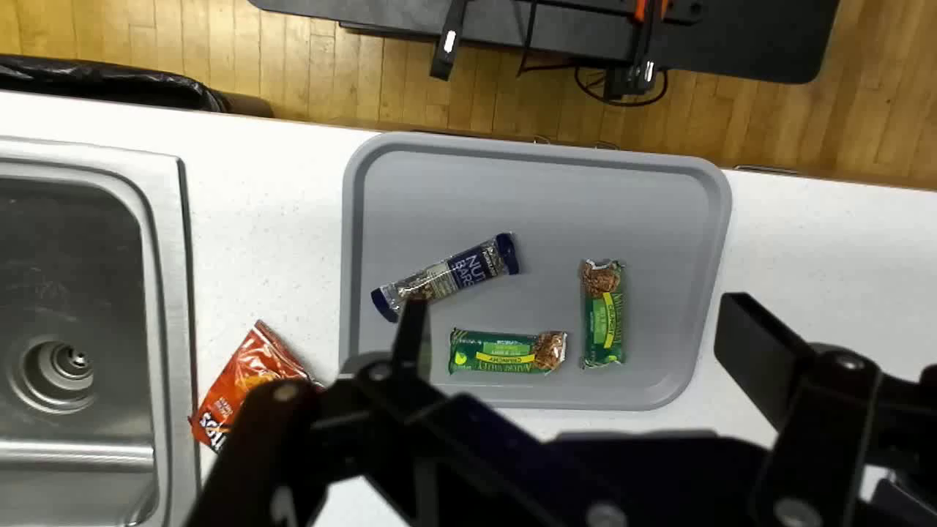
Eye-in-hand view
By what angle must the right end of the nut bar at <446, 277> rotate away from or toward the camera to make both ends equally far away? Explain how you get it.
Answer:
Ends: right <517, 249>; left <374, 305>
Axis, left to right (right, down, forward): x=0.93, y=-0.37, z=-0.06
Result: Turn it 6 deg away from the camera.
